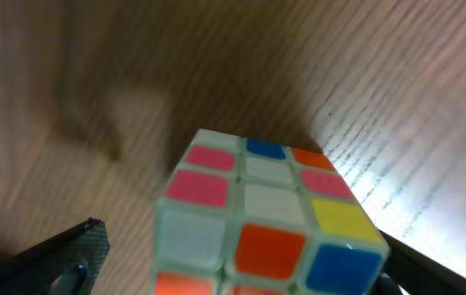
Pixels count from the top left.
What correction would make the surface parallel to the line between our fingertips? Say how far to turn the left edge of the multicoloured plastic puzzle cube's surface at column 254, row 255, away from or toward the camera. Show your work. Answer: Normal (right, down, forward): x=-0.03, y=0.31, z=-0.95
Line between the fingertips: x=1.00, y=0.01, z=0.01
Result: turn it 2° toward the camera
